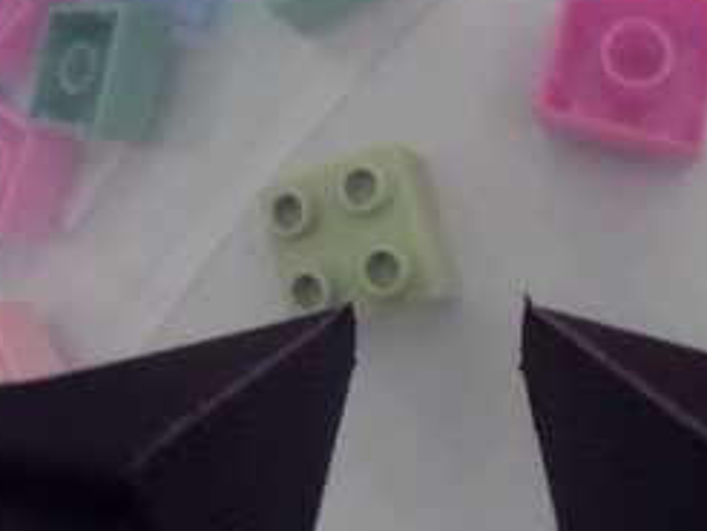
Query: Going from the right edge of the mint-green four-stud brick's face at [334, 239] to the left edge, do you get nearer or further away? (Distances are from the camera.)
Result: Further away.
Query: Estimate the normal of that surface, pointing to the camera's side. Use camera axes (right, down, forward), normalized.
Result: [-0.34, 0.04, -0.94]
